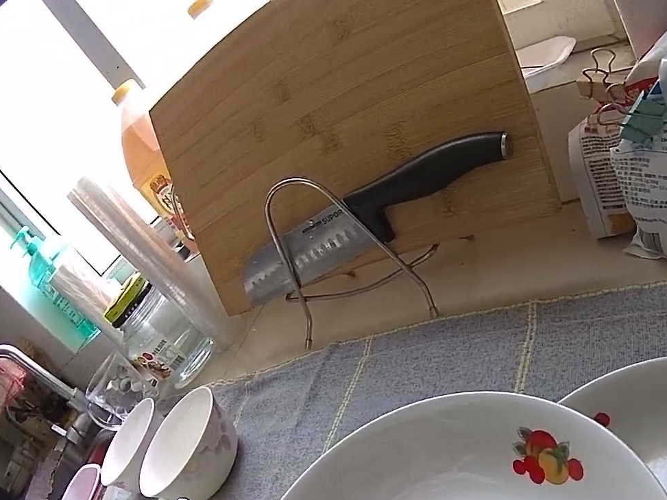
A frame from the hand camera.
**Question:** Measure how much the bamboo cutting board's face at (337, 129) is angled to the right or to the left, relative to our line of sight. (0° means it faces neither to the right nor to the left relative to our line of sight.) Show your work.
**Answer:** Normal (right, down, forward): (-0.59, 0.28, -0.75)
Result: left by 37 degrees

